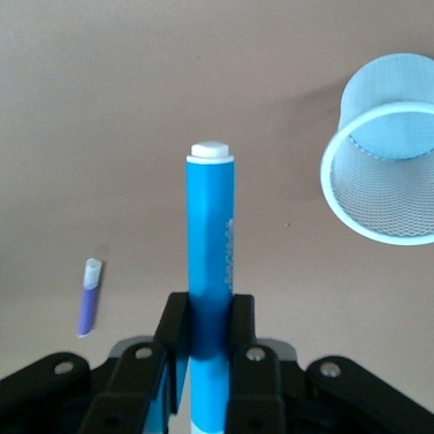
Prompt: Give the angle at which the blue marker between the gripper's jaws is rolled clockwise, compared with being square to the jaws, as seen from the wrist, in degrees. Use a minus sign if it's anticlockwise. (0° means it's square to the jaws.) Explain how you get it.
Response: Ends: lower [209, 433]; upper [211, 142]
Axis, upper to lower (right, down, forward): [0.00, 0.96, 0.28]
Fingers: [0.05, -0.24, 0.97]
Result: 2

